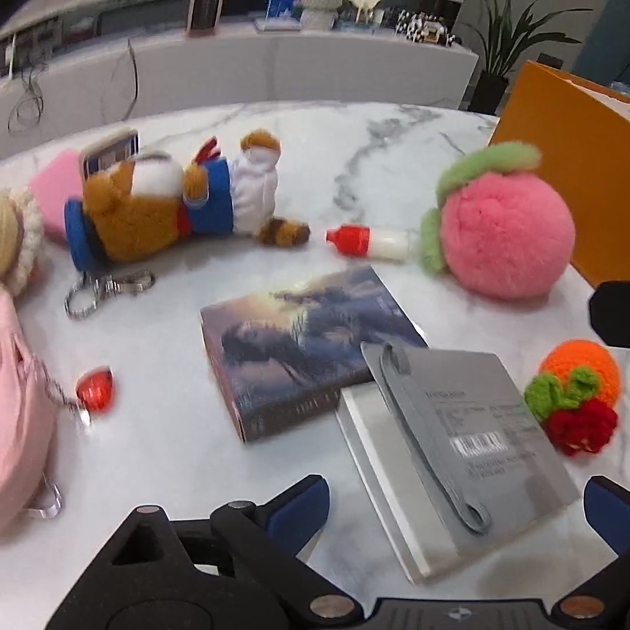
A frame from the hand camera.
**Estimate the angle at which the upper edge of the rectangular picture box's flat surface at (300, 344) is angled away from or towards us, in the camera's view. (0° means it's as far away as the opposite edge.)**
34 degrees away from us.

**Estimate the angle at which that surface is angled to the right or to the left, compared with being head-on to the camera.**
4 degrees to the right.

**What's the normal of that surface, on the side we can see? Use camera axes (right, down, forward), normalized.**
x=0.09, y=-0.61, z=-0.79

